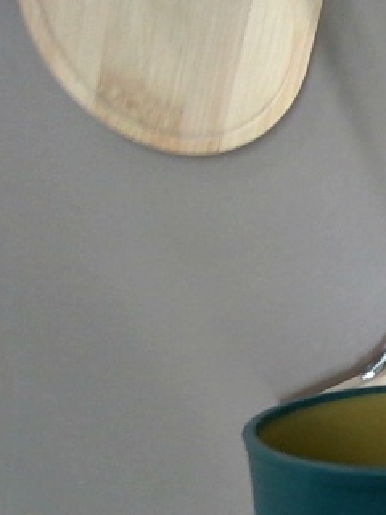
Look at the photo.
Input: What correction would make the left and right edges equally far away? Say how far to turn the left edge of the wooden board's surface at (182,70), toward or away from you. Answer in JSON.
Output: {"turn": "toward", "degrees": 5}
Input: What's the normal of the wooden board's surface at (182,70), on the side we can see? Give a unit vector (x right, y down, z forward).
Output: (-0.09, 0.27, -0.96)
